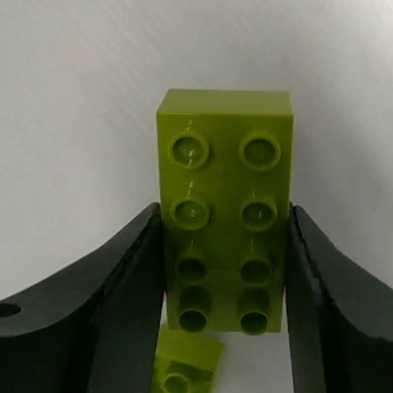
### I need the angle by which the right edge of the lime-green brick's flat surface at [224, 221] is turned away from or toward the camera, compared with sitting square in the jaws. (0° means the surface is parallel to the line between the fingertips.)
3 deg away.

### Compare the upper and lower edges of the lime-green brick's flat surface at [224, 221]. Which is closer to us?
Upper.

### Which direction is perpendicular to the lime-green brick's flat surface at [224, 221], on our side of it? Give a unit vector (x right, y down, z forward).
x=-0.04, y=0.46, z=-0.89

